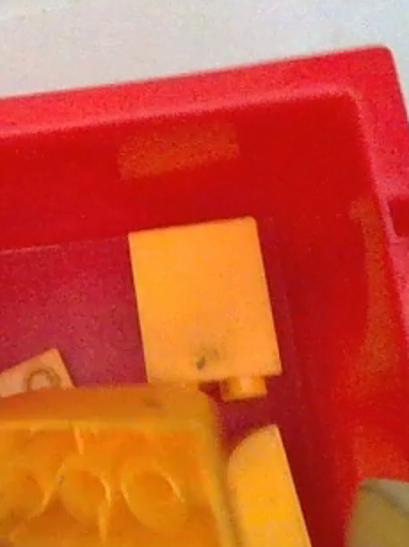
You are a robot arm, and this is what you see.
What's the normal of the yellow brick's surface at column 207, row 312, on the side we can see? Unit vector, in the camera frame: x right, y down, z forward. (0.02, -0.18, -0.98)
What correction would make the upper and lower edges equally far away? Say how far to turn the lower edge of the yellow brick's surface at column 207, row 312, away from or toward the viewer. Turn it away from the viewer by 7 deg.
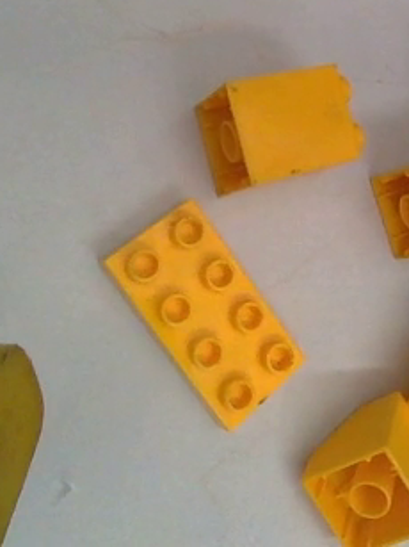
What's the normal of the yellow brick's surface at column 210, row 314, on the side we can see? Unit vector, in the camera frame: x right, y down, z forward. (0.27, 0.00, -0.96)
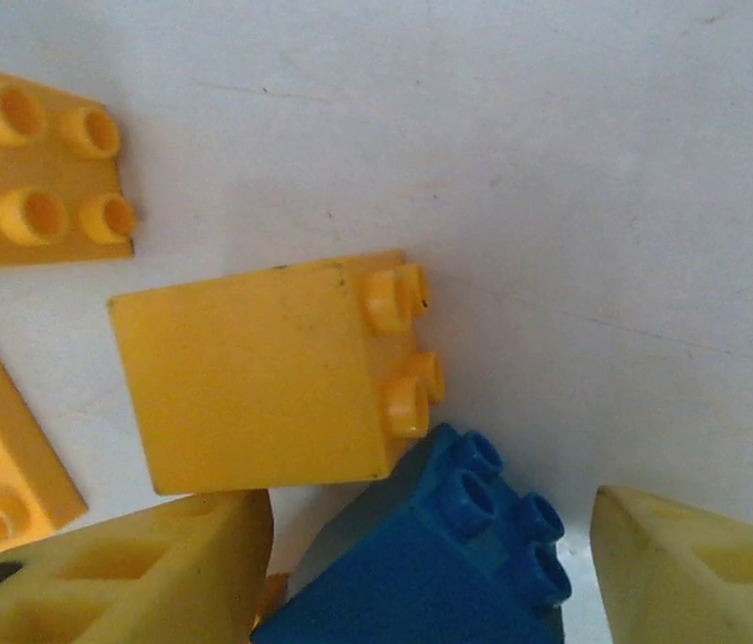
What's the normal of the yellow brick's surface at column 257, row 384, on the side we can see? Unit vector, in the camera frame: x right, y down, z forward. (-0.28, 0.16, -0.95)
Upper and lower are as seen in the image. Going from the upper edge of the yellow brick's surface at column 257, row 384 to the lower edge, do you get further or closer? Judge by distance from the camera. Further.
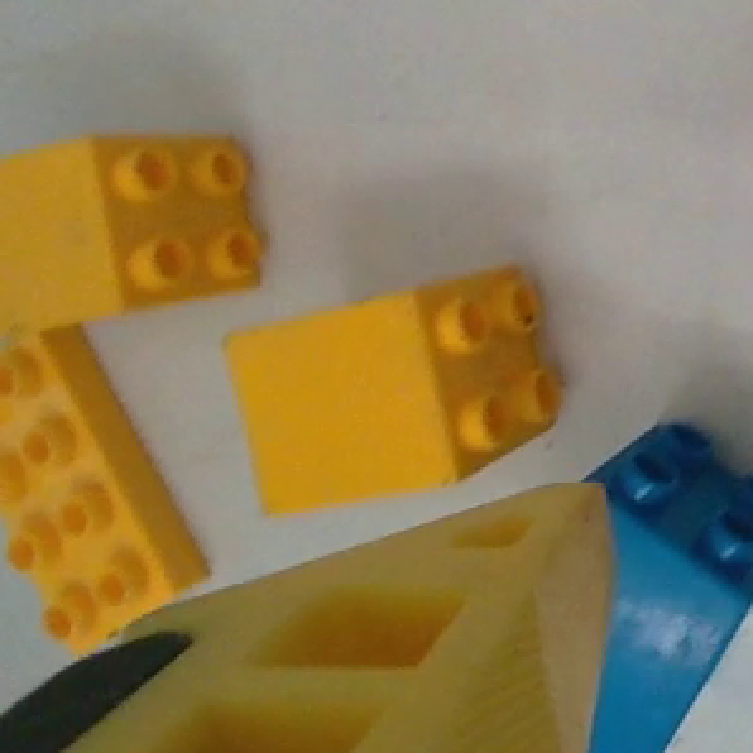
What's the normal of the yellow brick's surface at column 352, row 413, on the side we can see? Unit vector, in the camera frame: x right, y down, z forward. (-0.60, 0.21, -0.78)
